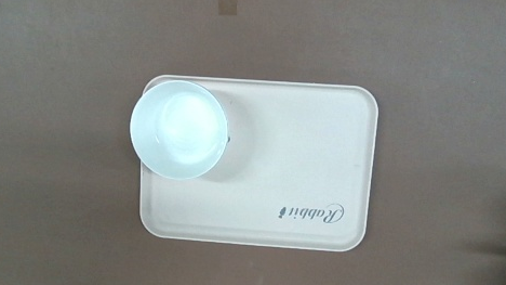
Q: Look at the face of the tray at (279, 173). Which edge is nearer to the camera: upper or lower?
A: Upper.
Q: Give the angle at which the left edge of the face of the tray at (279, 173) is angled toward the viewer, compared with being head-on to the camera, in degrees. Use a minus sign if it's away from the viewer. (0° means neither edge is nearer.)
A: 0
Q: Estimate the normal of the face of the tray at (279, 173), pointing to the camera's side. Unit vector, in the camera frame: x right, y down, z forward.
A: (-0.07, 0.11, -0.99)
